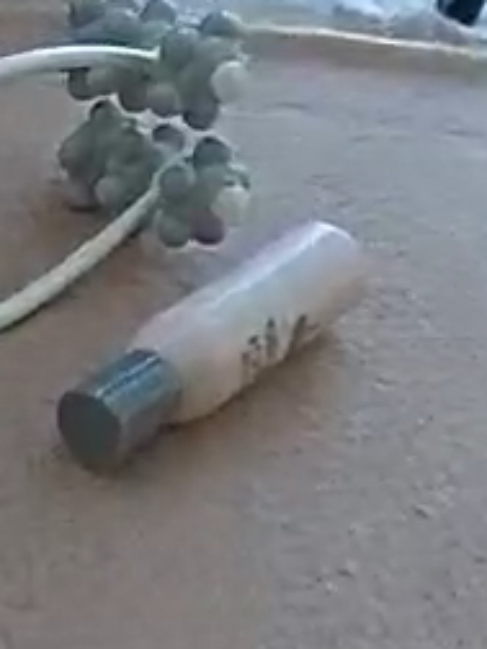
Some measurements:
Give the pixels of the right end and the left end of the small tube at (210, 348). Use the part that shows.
(358, 247) and (66, 453)
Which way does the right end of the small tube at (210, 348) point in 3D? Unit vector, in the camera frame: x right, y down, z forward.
(0.63, -0.44, 0.64)
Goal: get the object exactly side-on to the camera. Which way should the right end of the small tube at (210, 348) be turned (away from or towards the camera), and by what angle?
turn it 39 deg towards the camera
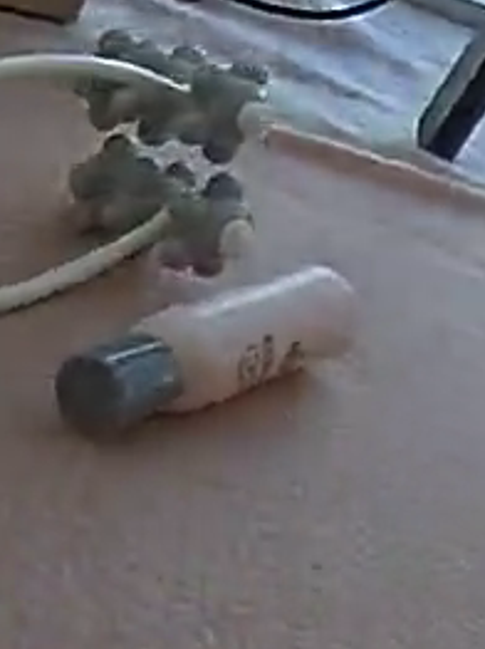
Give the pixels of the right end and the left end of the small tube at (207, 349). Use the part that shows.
(358, 297) and (59, 406)
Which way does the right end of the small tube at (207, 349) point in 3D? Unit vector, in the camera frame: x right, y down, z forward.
(0.64, -0.23, 0.74)
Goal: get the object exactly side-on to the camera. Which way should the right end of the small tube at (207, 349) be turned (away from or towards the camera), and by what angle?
turn it 47 deg towards the camera
